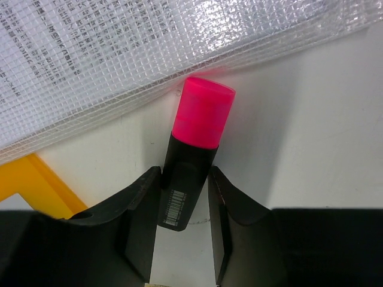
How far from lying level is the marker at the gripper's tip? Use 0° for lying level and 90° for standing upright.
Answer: 1°
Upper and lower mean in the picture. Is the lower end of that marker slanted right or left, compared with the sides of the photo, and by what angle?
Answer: 16° left
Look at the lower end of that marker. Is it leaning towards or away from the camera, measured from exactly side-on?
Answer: away from the camera
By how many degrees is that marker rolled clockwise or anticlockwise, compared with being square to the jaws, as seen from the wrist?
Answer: 16° clockwise
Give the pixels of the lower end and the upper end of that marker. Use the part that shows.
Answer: (169,228) and (212,81)
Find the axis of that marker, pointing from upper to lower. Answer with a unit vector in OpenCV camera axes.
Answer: (-0.24, 0.84, 0.49)
